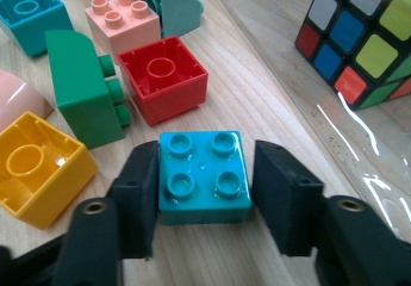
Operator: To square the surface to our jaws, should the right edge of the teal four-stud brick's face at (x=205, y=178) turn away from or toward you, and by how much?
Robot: Turn it 2° away from me.
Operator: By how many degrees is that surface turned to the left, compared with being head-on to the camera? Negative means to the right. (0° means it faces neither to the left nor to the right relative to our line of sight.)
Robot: -3
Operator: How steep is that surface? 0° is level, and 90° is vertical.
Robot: 2°.
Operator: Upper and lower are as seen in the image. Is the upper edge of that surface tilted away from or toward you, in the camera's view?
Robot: Away from me.
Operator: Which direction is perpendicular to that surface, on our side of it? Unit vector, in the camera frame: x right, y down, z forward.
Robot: x=0.04, y=-0.53, z=-0.84
